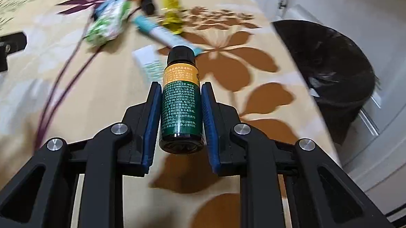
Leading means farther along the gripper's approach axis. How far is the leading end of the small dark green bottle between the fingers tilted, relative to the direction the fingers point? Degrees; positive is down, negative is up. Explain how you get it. Ends: upper (181, 45); lower (181, 154)
Axis, lower to upper (right, down, forward): [-0.06, -0.87, 0.48]
Fingers: [-0.09, -0.58, 0.81]
Result: -25
